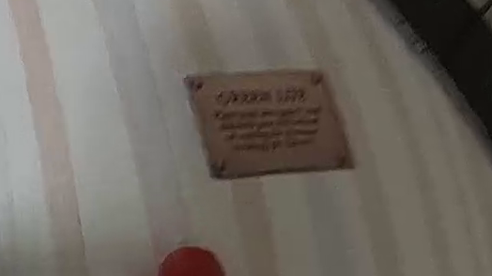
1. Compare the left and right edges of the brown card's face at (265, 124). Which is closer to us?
Left.
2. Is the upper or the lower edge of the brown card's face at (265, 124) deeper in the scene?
Upper.
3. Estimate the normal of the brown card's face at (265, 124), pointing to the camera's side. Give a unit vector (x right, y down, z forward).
(0.30, -0.43, -0.85)
